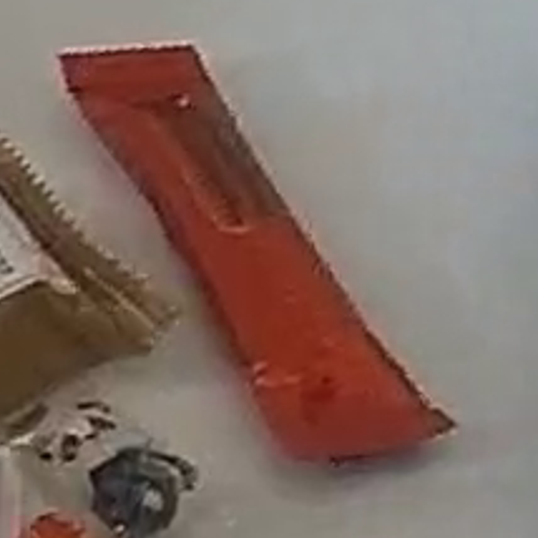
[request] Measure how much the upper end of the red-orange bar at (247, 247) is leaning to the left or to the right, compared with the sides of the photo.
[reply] left by 32°
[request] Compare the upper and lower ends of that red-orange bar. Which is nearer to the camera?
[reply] lower
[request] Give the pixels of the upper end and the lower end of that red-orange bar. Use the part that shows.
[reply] (104, 27) and (383, 471)
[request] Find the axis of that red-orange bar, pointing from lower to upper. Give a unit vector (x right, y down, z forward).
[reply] x=-0.40, y=-0.63, z=0.66
